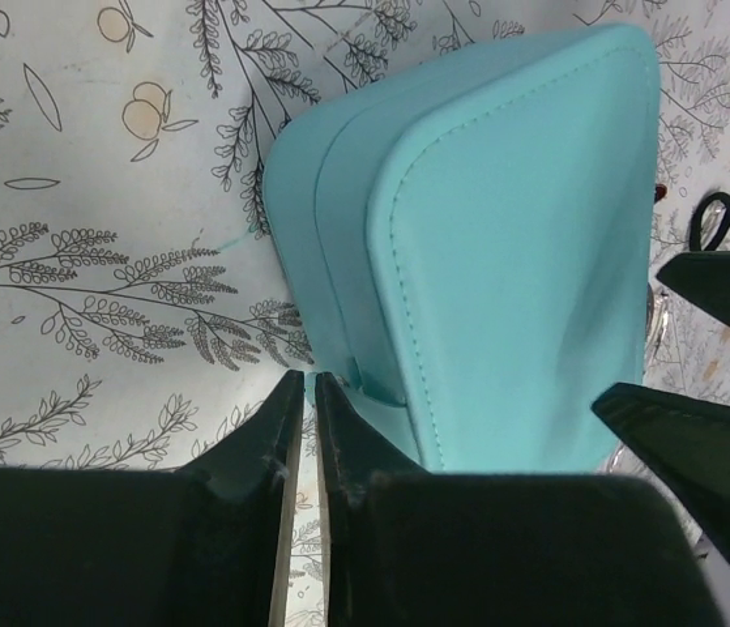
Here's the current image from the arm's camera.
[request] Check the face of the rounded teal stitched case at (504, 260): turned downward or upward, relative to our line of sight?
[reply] Down
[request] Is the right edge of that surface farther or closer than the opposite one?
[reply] Farther
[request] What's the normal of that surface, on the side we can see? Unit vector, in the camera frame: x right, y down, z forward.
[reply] [0.60, 0.28, -0.75]
